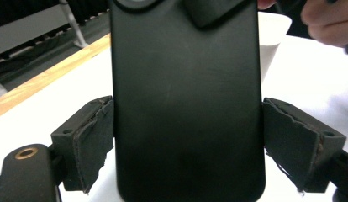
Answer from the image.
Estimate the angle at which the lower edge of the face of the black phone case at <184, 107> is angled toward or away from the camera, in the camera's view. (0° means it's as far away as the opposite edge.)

Away from the camera by 5 deg

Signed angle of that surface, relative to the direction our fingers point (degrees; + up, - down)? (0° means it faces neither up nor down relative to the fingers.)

15

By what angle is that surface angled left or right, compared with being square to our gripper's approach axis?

Left by 2 deg

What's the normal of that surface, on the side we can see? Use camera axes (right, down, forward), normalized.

x=-0.01, y=0.05, z=-1.00

